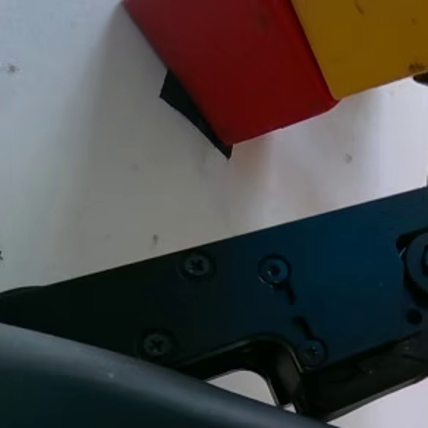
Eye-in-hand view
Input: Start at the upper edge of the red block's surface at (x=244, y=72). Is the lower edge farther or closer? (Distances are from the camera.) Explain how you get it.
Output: Normal (right, down, forward): [-0.50, 0.55, -0.67]
Result: Farther
